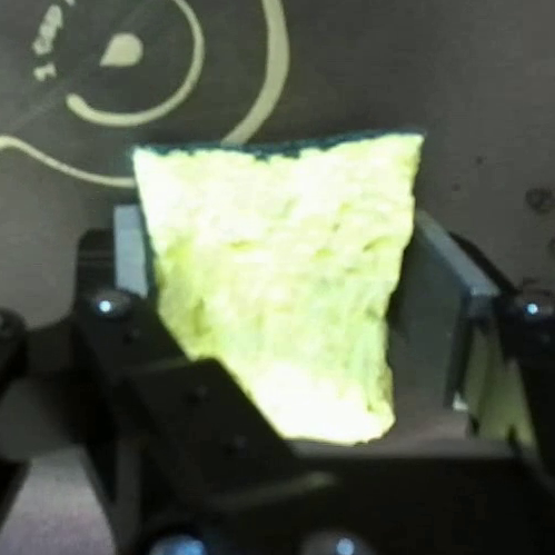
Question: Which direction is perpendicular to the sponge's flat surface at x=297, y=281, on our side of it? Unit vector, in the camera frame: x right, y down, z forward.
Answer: (0.22, 0.26, -0.94)

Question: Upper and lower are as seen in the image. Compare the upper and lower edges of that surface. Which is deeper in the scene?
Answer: the lower edge

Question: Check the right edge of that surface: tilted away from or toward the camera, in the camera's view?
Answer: away from the camera

